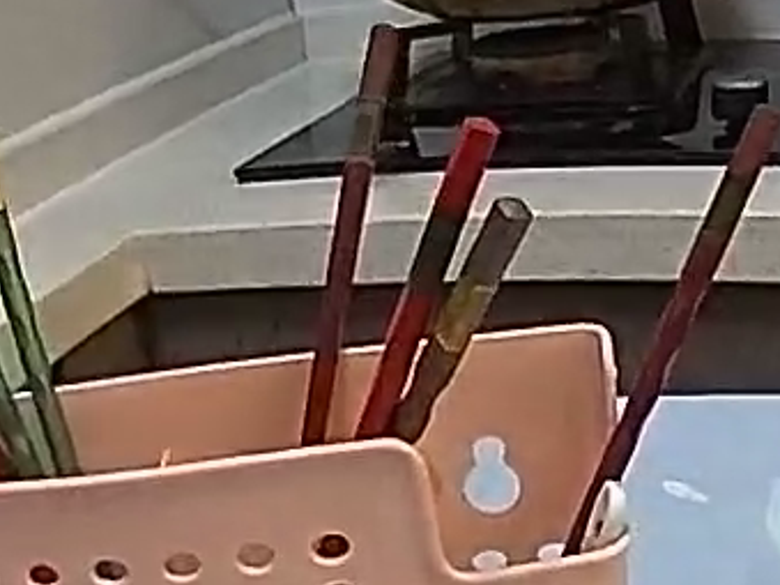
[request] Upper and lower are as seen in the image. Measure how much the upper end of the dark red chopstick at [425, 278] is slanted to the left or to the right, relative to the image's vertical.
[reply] right by 20°
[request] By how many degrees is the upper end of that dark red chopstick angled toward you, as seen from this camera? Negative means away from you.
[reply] 22
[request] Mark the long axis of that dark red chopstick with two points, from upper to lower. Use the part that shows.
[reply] [484, 116] and [369, 440]
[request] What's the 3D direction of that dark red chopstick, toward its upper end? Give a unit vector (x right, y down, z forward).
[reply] (0.29, -0.88, -0.38)
